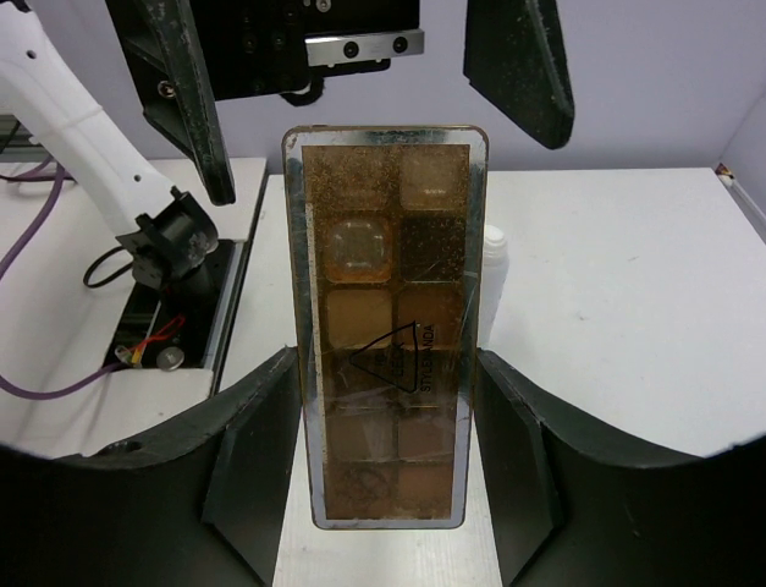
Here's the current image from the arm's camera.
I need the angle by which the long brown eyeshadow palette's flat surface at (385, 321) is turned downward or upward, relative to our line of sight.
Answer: 21° down
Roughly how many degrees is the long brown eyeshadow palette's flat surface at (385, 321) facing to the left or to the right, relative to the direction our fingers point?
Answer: 0°
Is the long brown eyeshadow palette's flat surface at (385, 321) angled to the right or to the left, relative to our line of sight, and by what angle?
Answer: 1° left
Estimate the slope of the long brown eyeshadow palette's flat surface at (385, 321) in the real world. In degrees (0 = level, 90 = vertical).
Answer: 57°
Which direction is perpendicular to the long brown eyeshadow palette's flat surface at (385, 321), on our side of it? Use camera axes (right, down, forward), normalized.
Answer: (-0.02, 0.31, -0.95)
